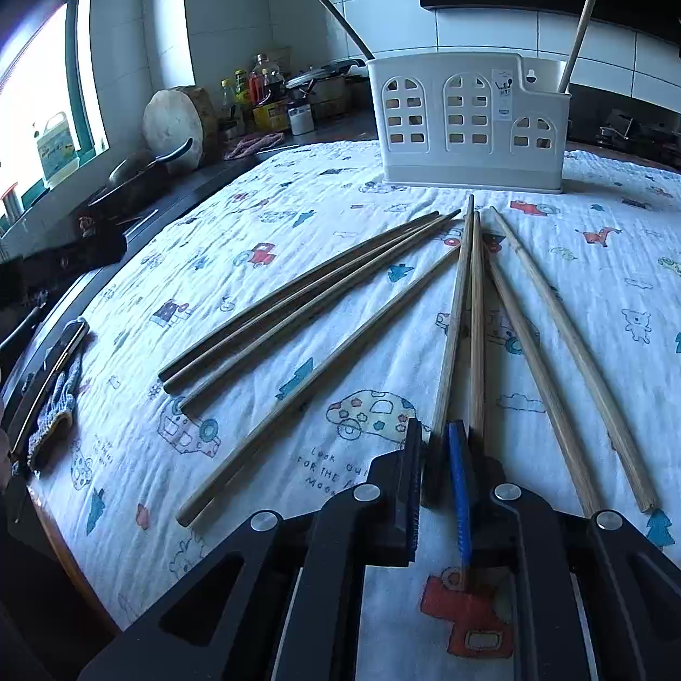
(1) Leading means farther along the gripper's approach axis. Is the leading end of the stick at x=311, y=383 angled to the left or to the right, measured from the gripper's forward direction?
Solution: right
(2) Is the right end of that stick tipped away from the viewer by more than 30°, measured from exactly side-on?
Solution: nope
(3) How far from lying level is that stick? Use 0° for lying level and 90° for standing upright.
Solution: 0°
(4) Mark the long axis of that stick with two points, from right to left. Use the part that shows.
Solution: x=458, y=250 and x=178, y=522
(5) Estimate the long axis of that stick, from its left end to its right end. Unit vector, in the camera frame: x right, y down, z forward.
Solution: [0.69, -0.62, 0.37]
